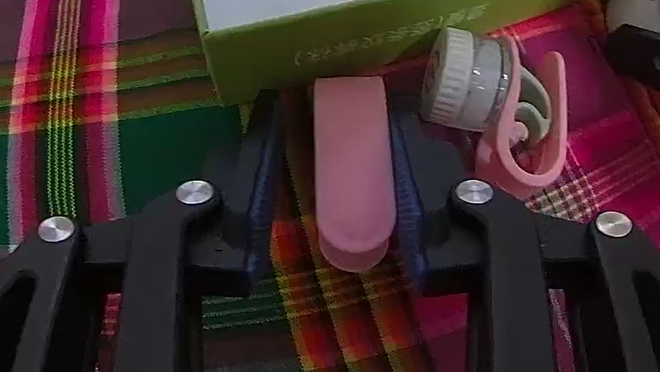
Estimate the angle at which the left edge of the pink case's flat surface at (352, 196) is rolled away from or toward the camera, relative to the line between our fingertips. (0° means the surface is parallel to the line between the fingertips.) Away by 2 deg
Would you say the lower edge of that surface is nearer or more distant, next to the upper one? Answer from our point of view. Nearer
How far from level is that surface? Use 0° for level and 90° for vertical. 7 deg
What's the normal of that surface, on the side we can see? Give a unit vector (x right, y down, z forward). (-0.02, -0.19, -0.98)
